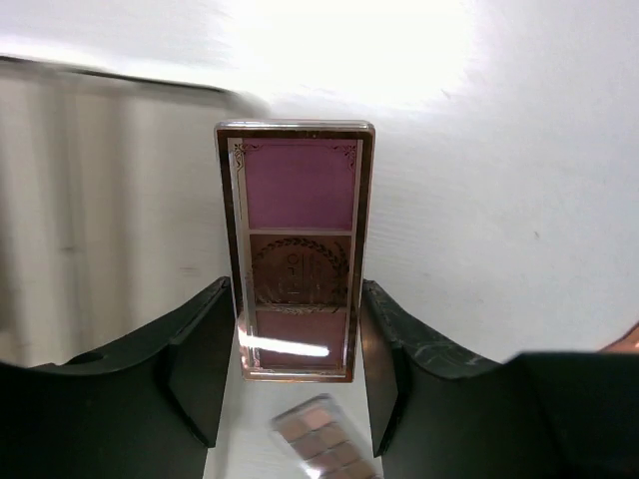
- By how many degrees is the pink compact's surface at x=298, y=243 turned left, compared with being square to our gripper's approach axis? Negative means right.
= 2
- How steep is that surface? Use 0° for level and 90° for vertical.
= 9°
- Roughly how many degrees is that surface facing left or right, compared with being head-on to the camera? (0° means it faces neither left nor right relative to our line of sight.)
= 5° left
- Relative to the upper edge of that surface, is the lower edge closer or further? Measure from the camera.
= further
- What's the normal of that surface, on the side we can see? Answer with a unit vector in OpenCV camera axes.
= x=-0.02, y=0.48, z=-0.88
